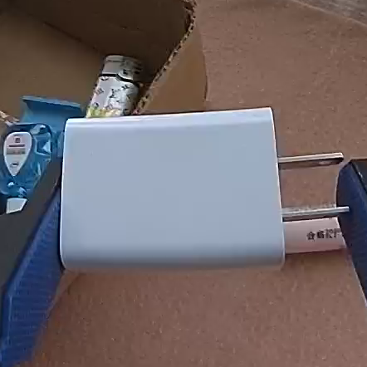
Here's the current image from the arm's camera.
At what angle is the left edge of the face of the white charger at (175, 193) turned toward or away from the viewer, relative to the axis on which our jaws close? 2° away
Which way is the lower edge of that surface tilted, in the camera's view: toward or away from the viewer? Toward
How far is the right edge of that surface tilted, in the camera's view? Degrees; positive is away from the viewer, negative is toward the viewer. -5
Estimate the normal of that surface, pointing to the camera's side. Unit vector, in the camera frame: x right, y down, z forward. x=-0.07, y=-0.23, z=-0.97
